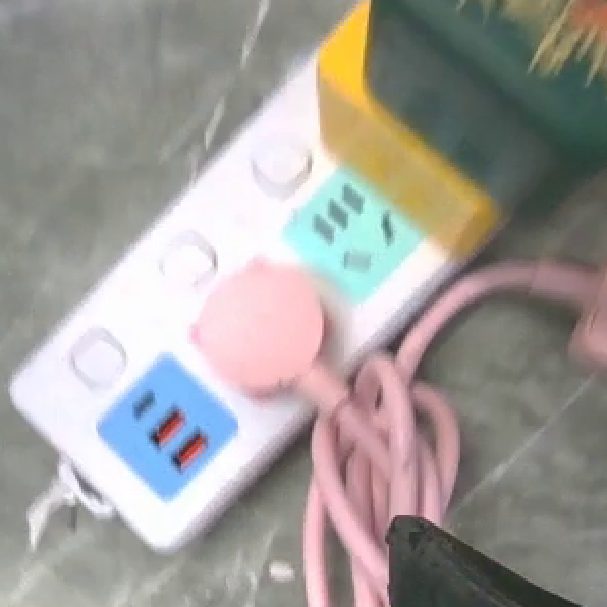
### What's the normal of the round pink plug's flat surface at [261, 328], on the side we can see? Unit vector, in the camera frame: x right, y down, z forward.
x=-0.05, y=-0.18, z=-0.98

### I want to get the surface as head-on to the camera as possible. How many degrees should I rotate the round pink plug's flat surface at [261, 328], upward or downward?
Turn it 9 degrees downward

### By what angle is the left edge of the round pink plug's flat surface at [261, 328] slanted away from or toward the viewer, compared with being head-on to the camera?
6 degrees away from the viewer

